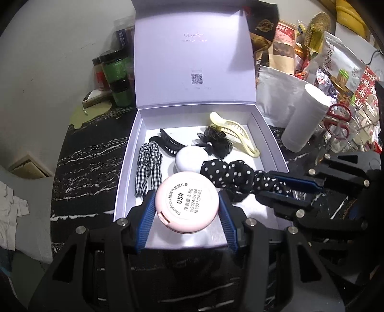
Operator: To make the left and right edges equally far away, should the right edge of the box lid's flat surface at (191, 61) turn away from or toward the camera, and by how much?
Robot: Turn it 1° toward the camera
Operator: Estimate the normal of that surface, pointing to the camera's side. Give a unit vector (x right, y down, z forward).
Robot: [0.03, 0.35, -0.94]
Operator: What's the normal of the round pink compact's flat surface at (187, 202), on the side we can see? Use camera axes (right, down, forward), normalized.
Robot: [0.07, -0.54, -0.84]
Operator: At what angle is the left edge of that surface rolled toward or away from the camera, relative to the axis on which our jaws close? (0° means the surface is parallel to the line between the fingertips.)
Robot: 2° toward the camera
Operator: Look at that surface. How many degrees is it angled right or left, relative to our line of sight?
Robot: 3° right
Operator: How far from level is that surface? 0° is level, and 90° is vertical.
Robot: 6°
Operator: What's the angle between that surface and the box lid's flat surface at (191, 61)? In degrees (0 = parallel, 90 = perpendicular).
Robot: 53°
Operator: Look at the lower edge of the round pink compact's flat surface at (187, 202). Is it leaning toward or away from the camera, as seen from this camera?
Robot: Toward the camera
